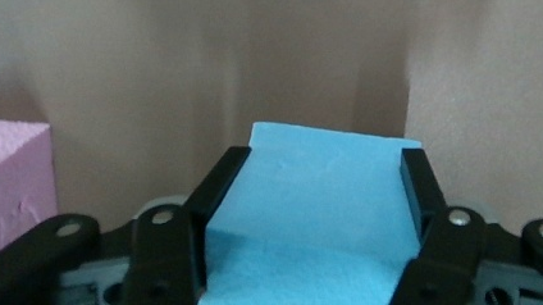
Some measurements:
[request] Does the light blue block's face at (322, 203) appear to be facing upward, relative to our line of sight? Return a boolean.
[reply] true
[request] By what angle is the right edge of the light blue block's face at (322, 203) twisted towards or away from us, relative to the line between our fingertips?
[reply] away from us by 6°
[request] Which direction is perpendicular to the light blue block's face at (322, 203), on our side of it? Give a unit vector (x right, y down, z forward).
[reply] [0.02, -0.84, -0.55]
